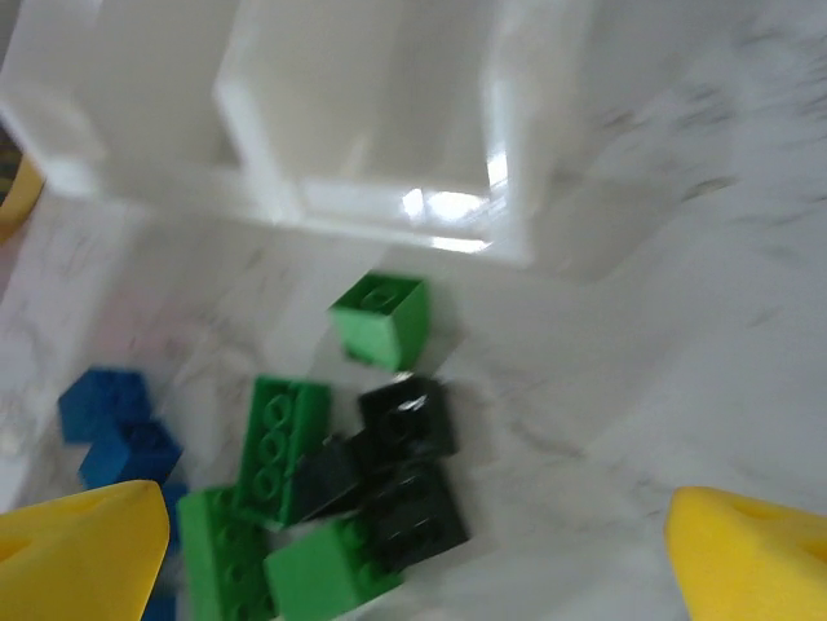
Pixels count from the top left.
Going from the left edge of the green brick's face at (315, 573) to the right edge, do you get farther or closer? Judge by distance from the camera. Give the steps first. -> Normal (right, down, forward): x=-0.48, y=-0.19, z=-0.86
Result: Closer.
